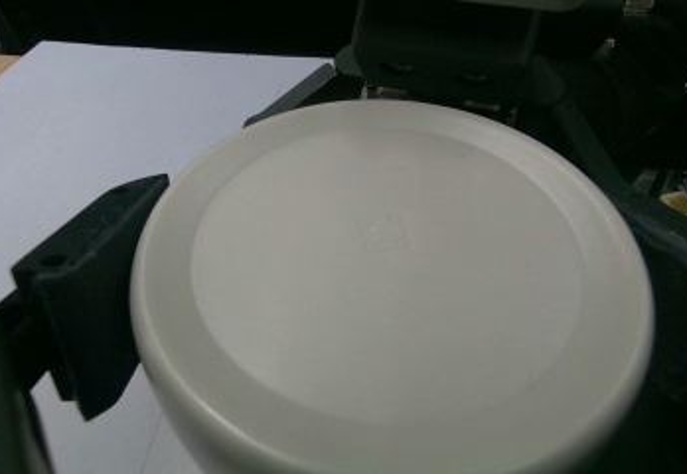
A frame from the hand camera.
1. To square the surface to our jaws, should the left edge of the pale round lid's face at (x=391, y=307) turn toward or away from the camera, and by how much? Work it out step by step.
Normal (right, down, forward): x=0.00, y=-0.63, z=-0.77
Line between the fingertips: x=1.00, y=0.00, z=0.00
Result: 0°
